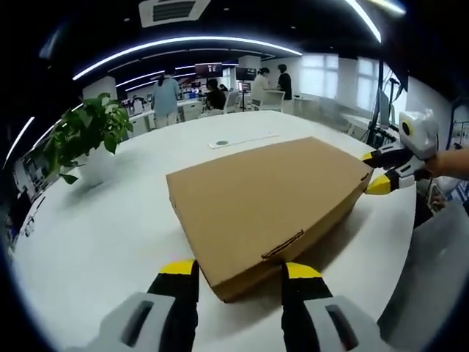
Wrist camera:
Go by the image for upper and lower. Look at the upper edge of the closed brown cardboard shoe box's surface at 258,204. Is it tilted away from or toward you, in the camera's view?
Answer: away from me
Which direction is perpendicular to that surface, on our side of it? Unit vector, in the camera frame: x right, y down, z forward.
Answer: x=-0.05, y=-0.83, z=-0.55
